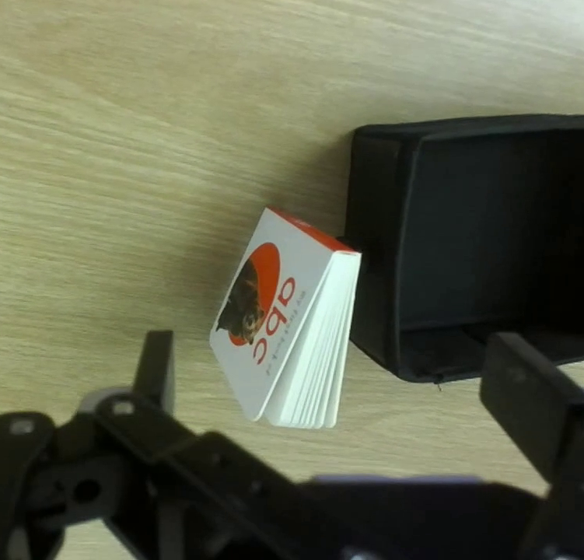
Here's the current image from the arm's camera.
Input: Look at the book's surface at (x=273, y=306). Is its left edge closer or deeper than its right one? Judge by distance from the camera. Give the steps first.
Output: Normal (right, down, forward): x=-0.85, y=-0.31, z=-0.43
Result: Deeper
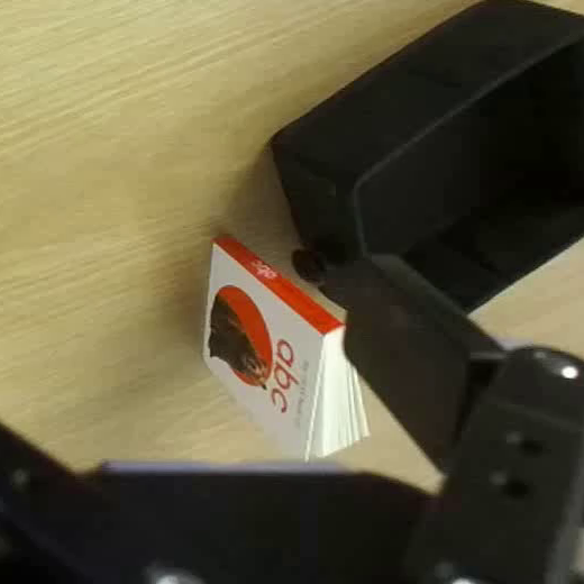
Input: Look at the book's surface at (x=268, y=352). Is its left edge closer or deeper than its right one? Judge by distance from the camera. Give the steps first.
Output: Normal (right, down, forward): x=-0.81, y=0.21, z=-0.55
Result: Deeper
